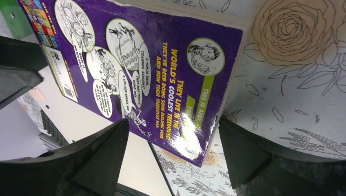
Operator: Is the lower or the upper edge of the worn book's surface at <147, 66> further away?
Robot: Lower
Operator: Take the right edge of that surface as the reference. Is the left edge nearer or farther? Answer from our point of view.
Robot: Farther
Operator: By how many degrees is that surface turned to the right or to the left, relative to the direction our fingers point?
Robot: 29 degrees left
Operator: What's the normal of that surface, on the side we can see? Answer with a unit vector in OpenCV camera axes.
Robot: (-0.48, 0.53, -0.70)
